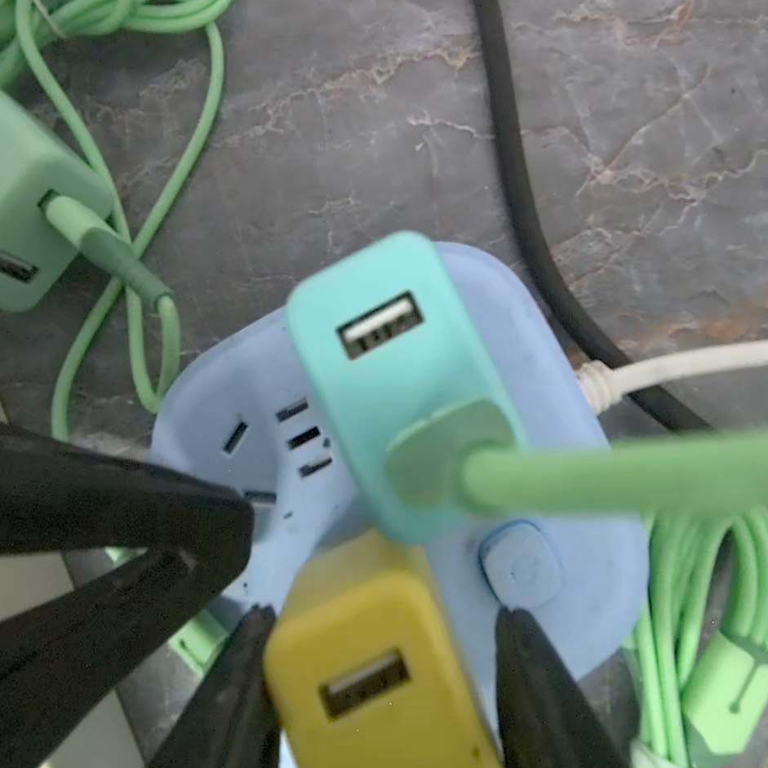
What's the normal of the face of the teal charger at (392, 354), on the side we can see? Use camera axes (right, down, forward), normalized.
x=-0.05, y=-0.05, z=-1.00
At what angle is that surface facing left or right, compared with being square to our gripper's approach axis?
2° left
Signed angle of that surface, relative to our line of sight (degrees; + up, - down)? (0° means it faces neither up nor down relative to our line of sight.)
6
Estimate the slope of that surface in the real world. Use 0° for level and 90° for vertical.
2°
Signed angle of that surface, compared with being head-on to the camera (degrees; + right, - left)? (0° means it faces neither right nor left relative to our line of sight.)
-2
